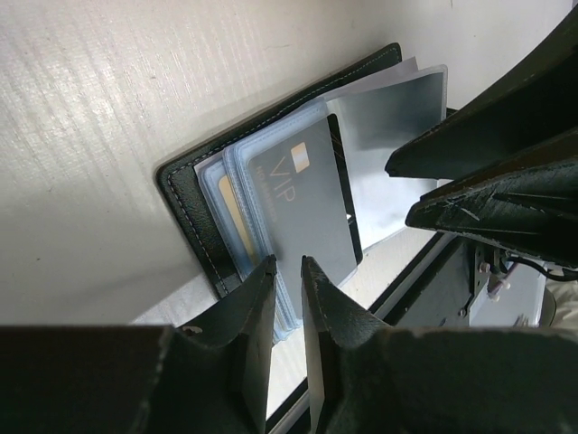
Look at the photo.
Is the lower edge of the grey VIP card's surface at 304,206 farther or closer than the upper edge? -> farther
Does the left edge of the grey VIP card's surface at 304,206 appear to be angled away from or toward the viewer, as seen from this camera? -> toward
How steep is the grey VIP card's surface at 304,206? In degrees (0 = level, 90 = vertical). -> 2 degrees
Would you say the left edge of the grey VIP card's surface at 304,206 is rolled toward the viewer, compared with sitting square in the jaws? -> yes
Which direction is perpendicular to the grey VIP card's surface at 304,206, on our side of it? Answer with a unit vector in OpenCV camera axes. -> (0.69, 0.21, -0.69)
